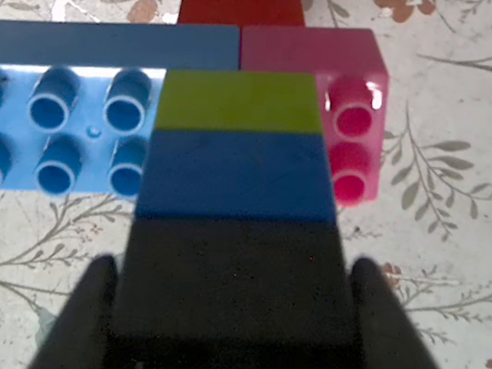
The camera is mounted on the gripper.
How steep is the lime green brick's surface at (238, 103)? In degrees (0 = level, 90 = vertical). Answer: 90°
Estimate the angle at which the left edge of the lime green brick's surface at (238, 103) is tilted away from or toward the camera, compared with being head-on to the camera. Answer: 3° toward
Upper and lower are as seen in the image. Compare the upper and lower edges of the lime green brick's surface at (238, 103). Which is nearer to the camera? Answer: Lower
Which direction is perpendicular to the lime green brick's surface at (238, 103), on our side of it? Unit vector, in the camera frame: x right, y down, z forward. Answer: x=0.04, y=-0.77, z=-0.64
